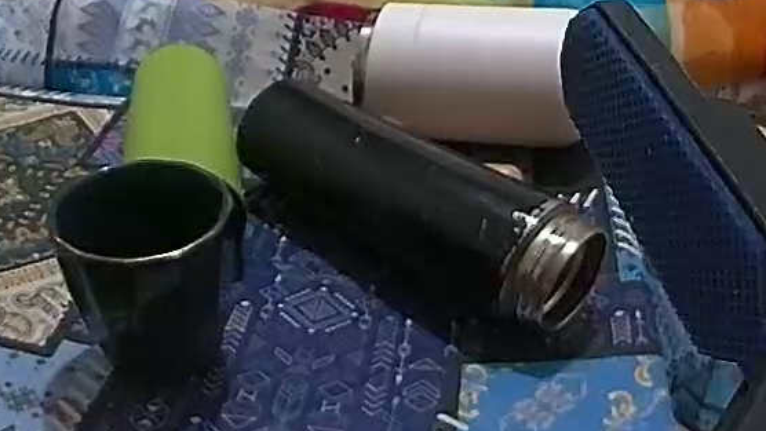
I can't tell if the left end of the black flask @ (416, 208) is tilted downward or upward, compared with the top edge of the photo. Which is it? upward
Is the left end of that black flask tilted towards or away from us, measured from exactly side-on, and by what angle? away from us by 33°
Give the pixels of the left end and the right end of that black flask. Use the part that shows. (247, 107) and (587, 298)
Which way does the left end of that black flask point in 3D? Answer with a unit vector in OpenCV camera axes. x=-0.71, y=-0.46, z=0.54
